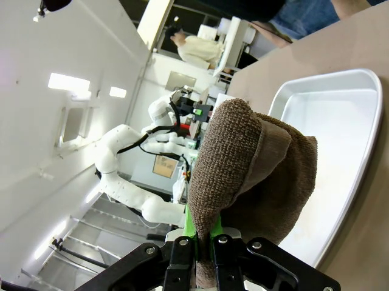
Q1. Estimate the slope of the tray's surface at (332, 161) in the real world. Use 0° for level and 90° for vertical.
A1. 1°.

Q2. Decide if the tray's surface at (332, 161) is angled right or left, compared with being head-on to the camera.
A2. Left.

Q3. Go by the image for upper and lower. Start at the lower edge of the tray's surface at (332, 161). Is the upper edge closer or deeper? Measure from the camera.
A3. Deeper.

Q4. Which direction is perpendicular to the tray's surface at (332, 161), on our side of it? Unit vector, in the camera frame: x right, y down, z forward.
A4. x=-0.97, y=-0.25, z=0.02

